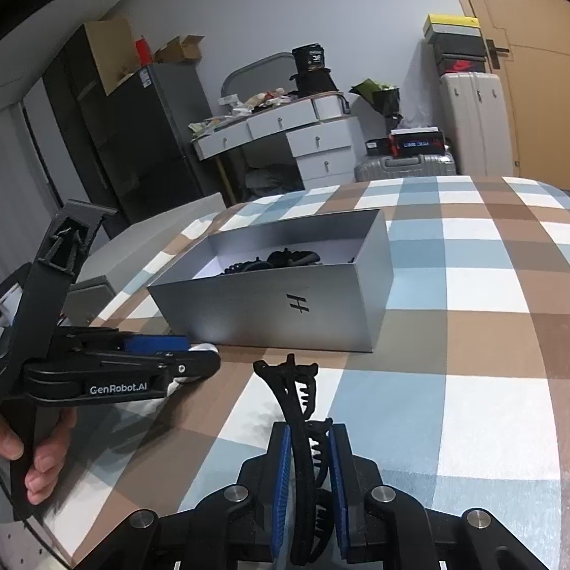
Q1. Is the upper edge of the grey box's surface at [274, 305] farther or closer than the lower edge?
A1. Closer

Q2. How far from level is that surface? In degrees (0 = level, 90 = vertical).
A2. 89°

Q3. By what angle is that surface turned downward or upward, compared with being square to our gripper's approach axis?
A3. Down by 32°

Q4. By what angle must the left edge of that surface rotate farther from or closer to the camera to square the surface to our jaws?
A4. Turn it closer to the camera by 20°

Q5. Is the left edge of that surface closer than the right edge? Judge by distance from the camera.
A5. No

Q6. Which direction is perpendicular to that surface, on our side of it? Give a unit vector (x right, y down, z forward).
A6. (-0.40, 0.53, -0.75)

